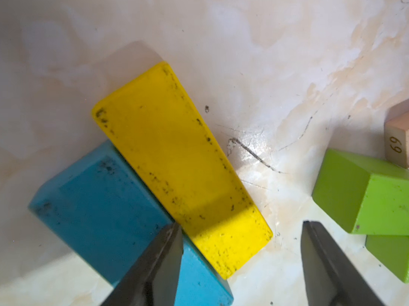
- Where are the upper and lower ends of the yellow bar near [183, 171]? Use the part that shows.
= [124, 85] and [247, 263]
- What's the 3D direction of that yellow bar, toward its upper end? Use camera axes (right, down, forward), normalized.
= (-0.51, -0.73, -0.46)
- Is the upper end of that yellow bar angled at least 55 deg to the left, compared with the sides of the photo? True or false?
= False
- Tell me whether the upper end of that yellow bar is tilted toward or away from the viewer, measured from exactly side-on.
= Toward the viewer
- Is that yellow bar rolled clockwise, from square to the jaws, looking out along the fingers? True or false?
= False
